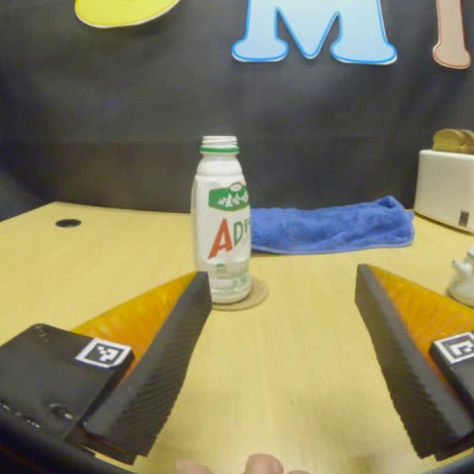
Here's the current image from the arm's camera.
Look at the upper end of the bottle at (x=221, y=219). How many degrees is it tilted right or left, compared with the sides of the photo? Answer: 5 degrees left.
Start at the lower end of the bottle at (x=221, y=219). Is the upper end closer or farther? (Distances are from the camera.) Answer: Closer.
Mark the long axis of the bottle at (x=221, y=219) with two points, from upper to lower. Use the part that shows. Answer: (x=216, y=136) and (x=230, y=302)
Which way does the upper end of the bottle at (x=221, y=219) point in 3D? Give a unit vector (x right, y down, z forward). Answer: x=-0.06, y=-0.94, z=-0.32
